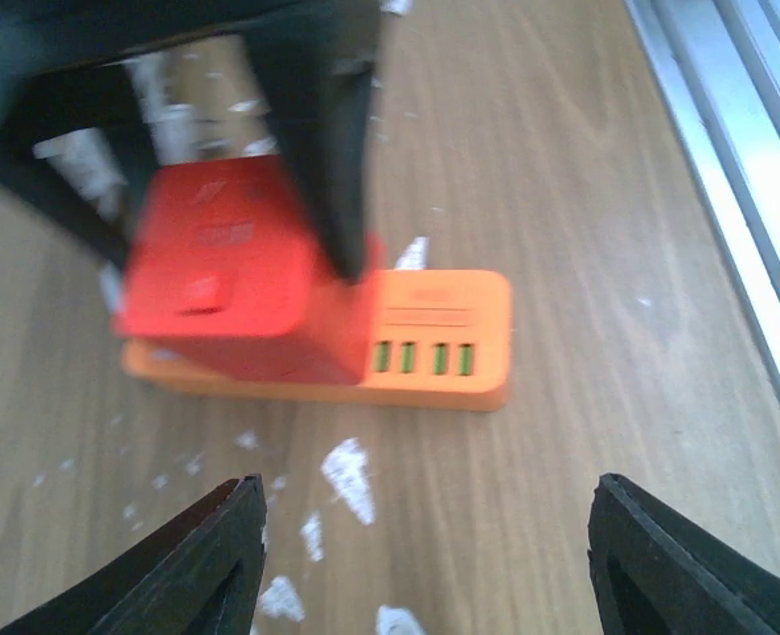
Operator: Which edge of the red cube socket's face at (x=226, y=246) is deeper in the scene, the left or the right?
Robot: the left edge
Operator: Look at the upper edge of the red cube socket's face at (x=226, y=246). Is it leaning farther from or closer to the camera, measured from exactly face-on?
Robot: farther from the camera
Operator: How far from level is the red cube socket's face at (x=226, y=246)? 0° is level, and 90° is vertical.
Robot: 7°
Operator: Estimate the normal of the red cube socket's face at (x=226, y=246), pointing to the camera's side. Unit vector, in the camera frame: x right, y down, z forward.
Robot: [-0.28, -0.25, -0.93]
